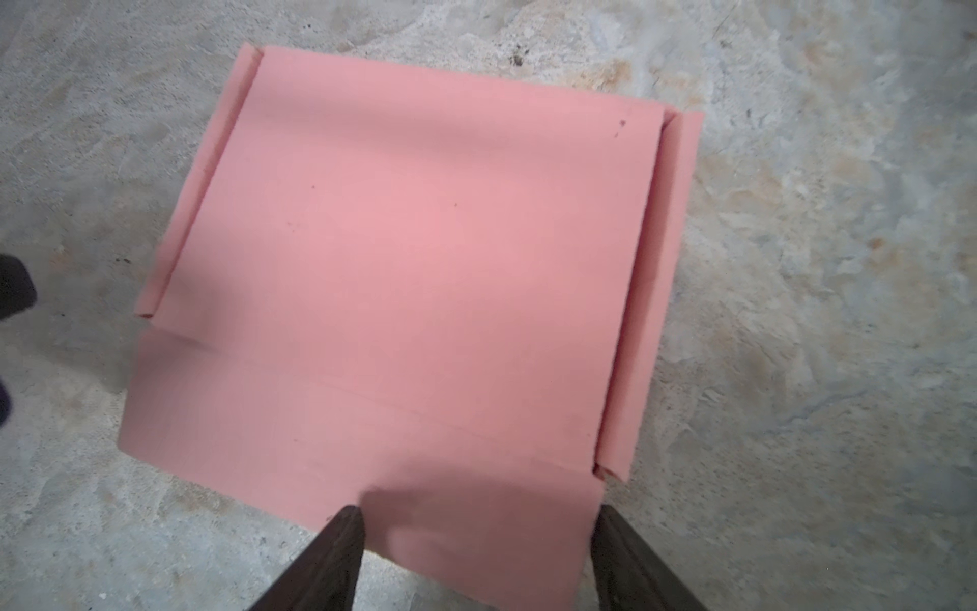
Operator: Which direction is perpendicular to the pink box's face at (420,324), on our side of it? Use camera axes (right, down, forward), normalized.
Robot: (-0.08, -0.25, -0.96)
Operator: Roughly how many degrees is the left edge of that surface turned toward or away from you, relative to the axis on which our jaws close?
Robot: 8 deg away
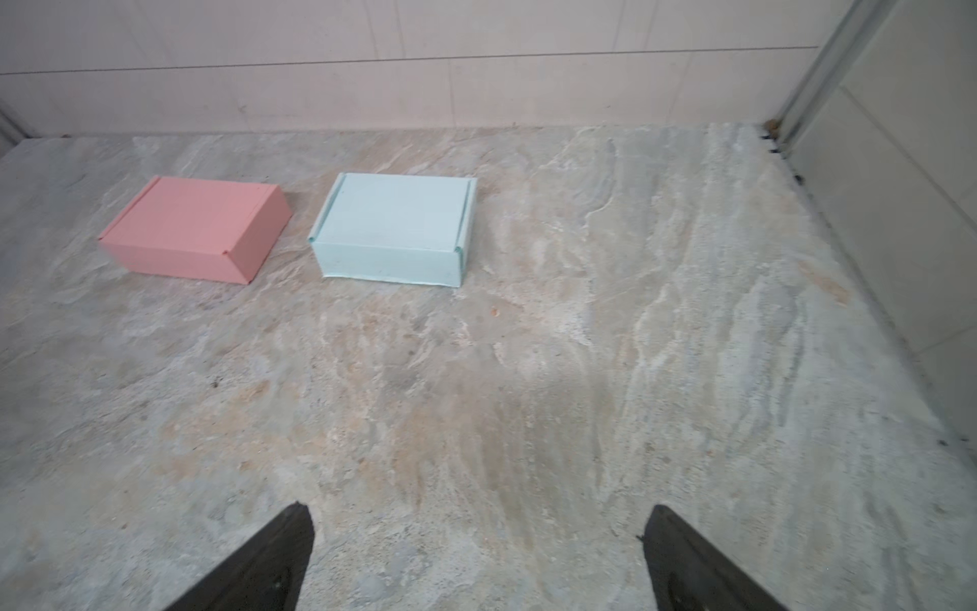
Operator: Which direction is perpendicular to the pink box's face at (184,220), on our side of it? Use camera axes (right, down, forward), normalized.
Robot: (0.00, -0.59, -0.81)
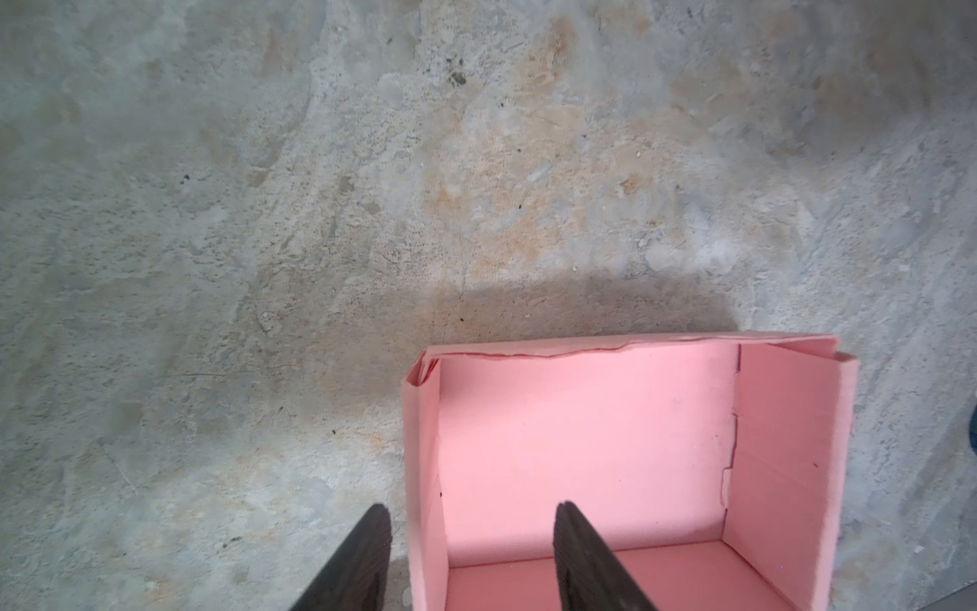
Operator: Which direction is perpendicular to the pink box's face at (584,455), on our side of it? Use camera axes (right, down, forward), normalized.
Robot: (0.12, 0.08, -0.99)
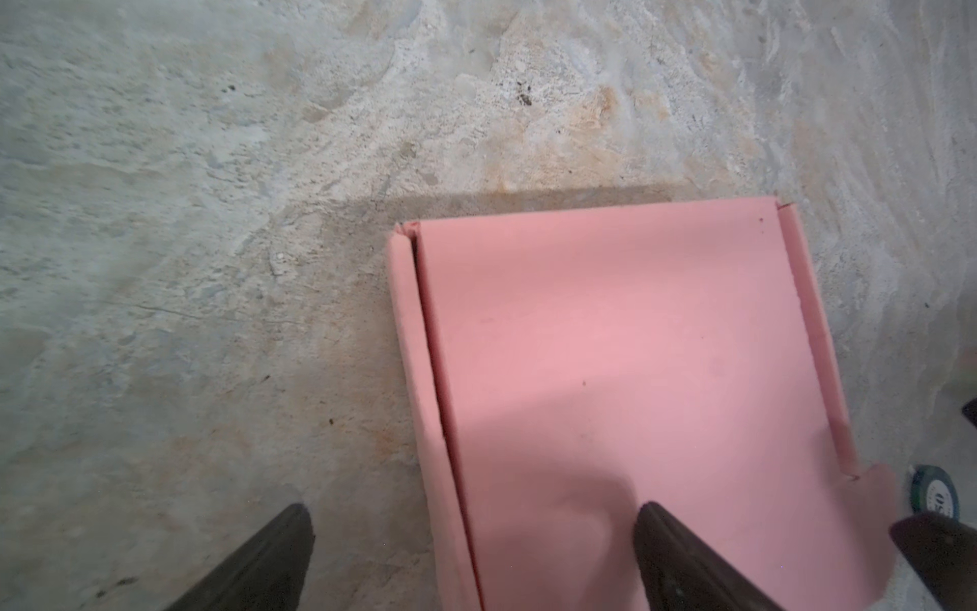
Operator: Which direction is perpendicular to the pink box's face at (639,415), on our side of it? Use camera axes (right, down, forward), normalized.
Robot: (0.35, -0.20, -0.92)
